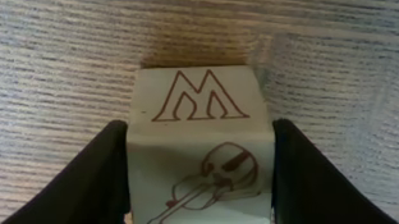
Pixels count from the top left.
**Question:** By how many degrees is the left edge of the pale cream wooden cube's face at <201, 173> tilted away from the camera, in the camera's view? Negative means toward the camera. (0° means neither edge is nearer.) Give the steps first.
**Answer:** Normal (right, down, forward): x=0.02, y=0.50, z=-0.86
Result: -2

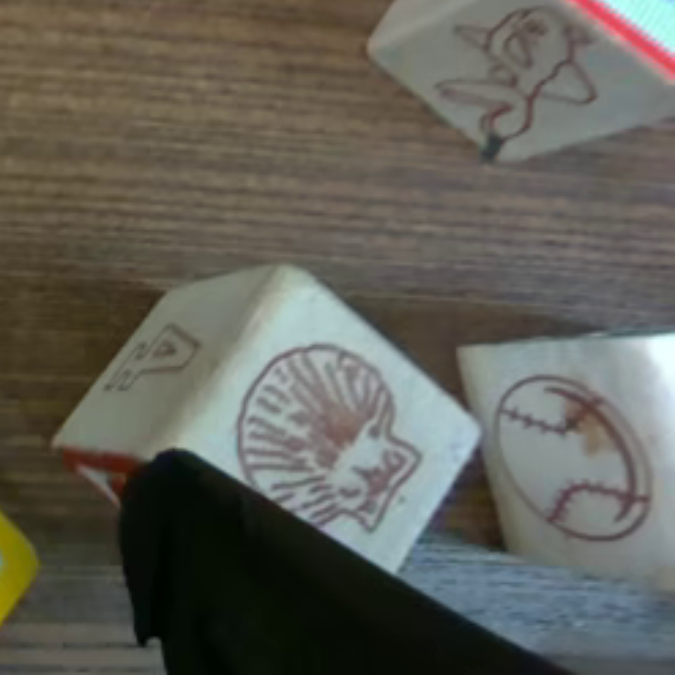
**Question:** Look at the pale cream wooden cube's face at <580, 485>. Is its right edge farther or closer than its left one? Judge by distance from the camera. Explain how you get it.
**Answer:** Normal (right, down, forward): x=-0.76, y=0.21, z=-0.61
Result: closer

